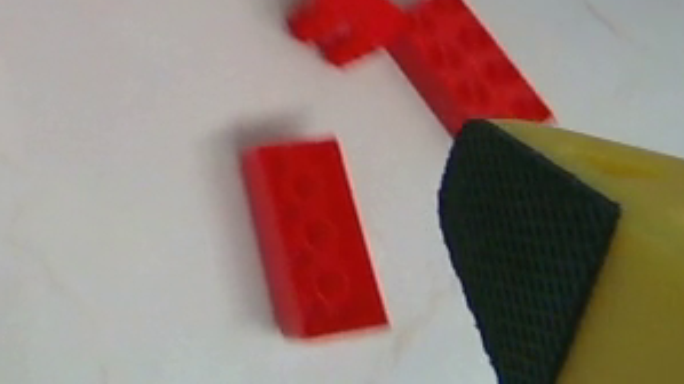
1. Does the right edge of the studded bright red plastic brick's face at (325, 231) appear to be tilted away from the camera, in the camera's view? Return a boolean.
True
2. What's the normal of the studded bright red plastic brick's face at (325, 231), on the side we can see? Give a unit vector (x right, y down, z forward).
[0.35, -0.10, -0.93]
